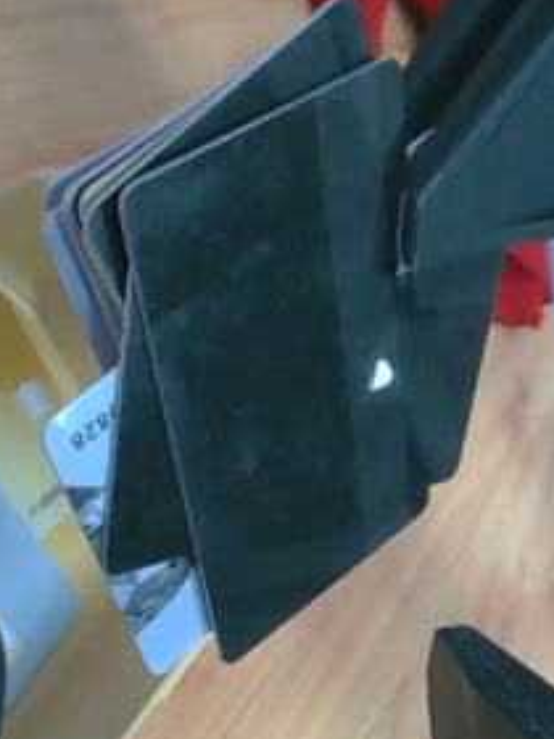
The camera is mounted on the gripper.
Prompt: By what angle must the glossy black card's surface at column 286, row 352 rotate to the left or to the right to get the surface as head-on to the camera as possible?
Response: Turn it 47 deg to the left.

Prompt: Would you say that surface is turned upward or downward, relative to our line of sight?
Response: Downward.

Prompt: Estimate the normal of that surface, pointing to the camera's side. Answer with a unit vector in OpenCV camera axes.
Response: (0.70, 0.27, -0.66)

